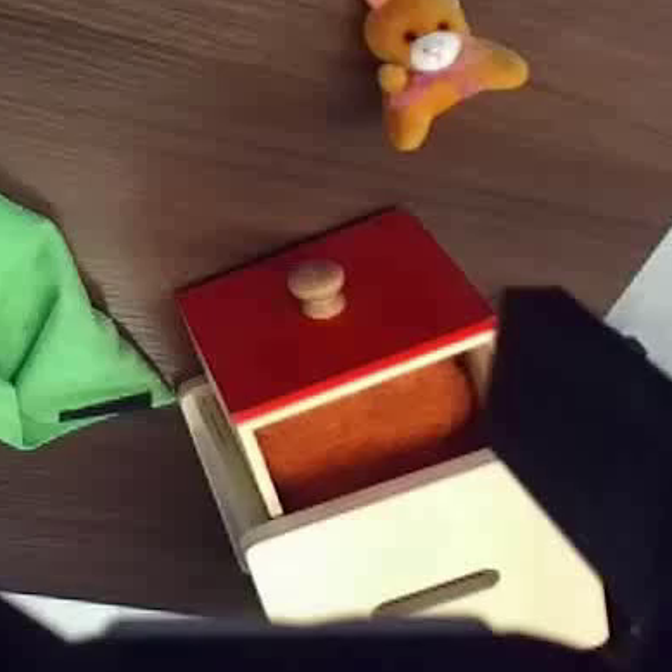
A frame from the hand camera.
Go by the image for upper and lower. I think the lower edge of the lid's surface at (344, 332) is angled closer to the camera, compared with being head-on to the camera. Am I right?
Yes.
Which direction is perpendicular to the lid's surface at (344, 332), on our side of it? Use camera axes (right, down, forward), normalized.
(-0.20, -0.69, -0.70)
